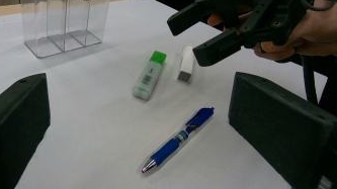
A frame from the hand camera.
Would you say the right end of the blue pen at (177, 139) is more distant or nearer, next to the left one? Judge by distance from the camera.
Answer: More distant
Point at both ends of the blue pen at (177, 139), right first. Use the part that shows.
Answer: (211, 107) and (143, 173)
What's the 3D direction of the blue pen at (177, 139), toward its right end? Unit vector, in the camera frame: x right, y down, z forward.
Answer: [0.55, -0.38, 0.74]
